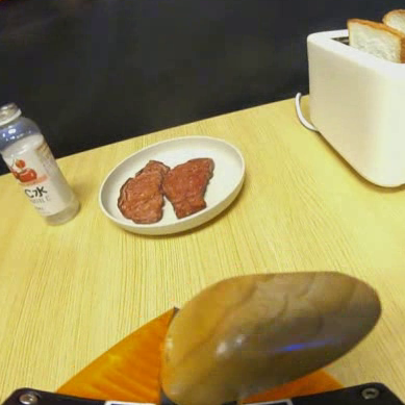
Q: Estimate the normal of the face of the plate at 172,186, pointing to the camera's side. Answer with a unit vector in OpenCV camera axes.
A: x=-0.25, y=-0.71, z=-0.66
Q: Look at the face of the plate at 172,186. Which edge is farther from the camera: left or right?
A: the left edge
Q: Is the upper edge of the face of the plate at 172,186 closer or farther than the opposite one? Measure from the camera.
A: farther
